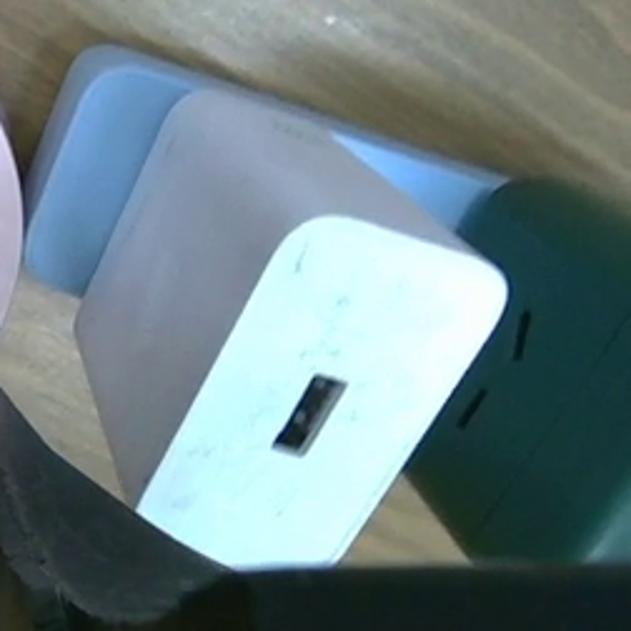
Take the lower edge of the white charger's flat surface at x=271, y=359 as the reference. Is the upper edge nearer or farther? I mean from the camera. Nearer.
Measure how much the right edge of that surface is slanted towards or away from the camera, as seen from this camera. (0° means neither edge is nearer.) Away from the camera by 21 deg.
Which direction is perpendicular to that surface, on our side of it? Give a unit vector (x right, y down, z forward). x=0.36, y=0.45, z=-0.82
